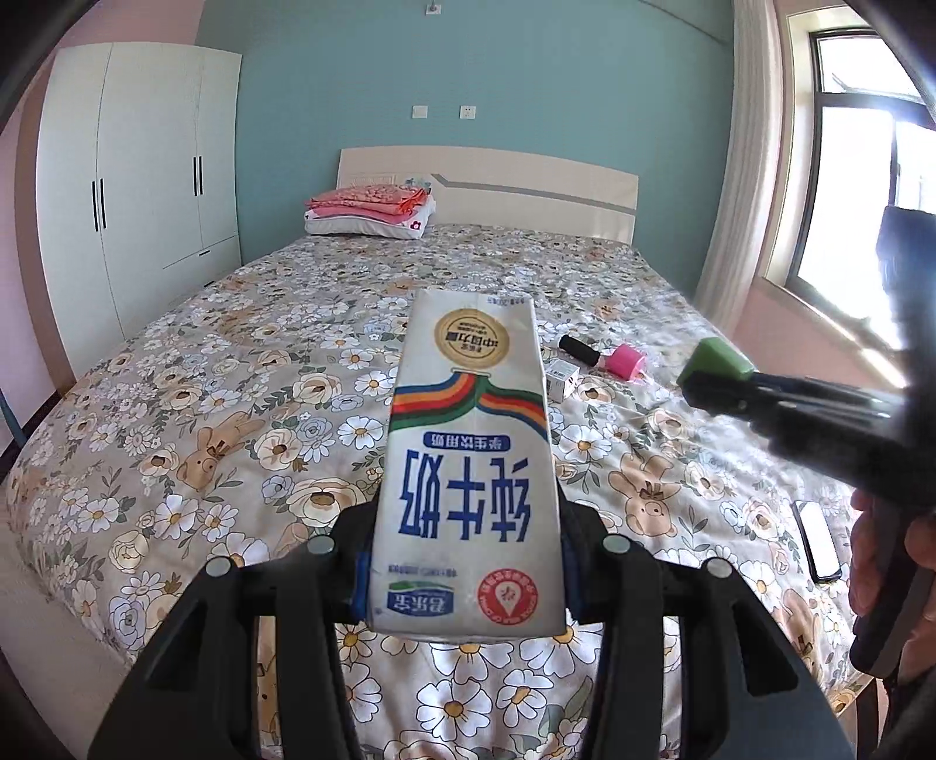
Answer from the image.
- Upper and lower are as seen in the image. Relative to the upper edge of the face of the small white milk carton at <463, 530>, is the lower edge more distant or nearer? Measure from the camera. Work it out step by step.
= Normal (right, down, forward): [0.09, -0.67, -0.74]
Result: nearer
